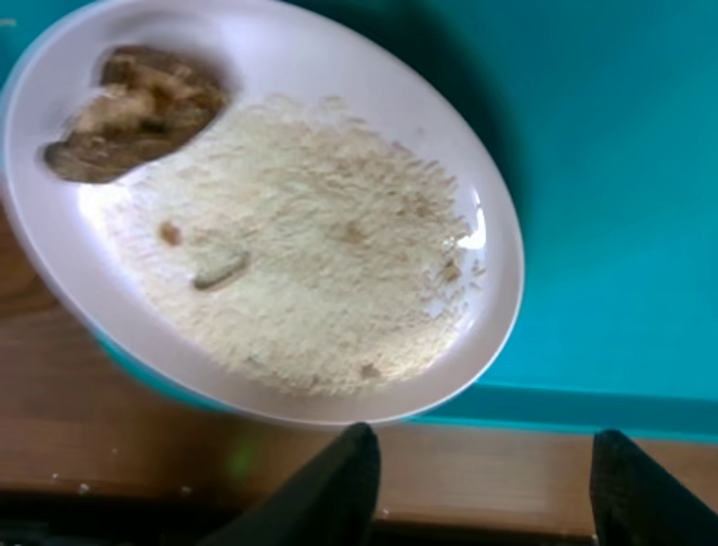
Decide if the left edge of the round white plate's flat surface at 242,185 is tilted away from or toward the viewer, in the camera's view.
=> away from the viewer
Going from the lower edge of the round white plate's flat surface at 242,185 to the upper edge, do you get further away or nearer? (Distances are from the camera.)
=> nearer
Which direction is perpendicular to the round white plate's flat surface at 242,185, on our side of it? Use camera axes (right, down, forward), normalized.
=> (-0.24, 0.58, -0.78)
